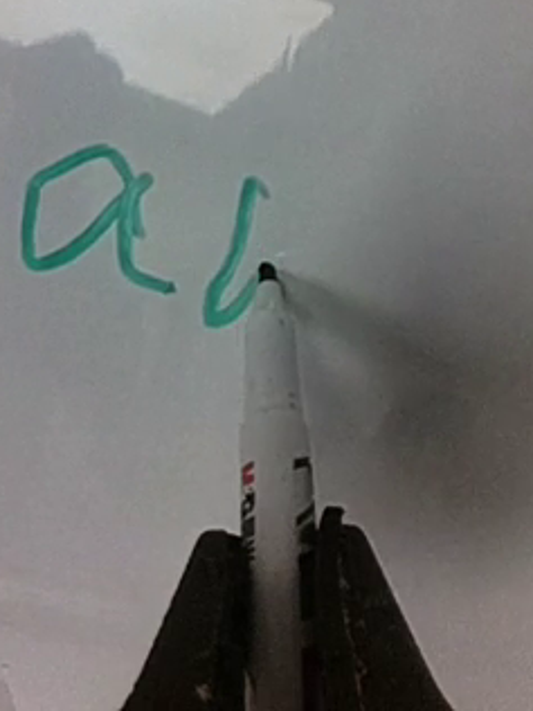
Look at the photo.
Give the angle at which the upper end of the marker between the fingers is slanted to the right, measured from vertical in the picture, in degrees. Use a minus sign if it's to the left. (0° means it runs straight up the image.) -1
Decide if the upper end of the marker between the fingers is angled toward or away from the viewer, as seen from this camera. Away.
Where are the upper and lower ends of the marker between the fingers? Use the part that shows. column 272, row 279 and column 280, row 710
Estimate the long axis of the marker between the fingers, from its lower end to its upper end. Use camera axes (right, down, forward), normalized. (0.00, -0.55, 0.84)
